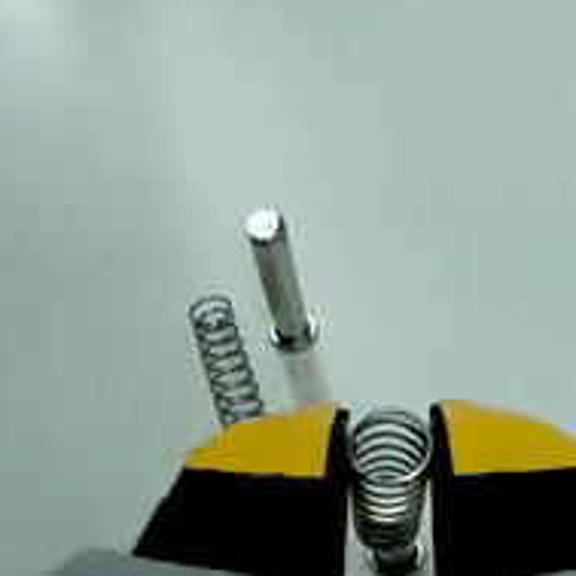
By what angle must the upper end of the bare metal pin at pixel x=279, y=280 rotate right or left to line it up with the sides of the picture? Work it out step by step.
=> Ends: upper x=261, y=209; lower x=298, y=350
Result: turn it right by 15 degrees
